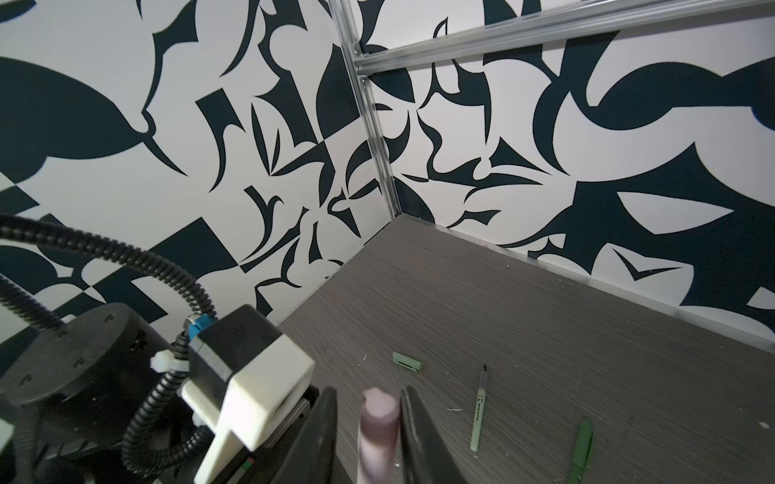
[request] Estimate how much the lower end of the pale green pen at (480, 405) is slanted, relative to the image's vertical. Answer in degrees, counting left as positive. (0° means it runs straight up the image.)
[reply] 8
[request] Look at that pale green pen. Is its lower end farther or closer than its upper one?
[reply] Closer.
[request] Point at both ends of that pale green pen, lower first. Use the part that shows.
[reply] (474, 451) and (485, 364)
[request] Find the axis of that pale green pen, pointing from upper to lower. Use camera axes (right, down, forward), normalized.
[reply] (-0.36, 0.65, -0.67)
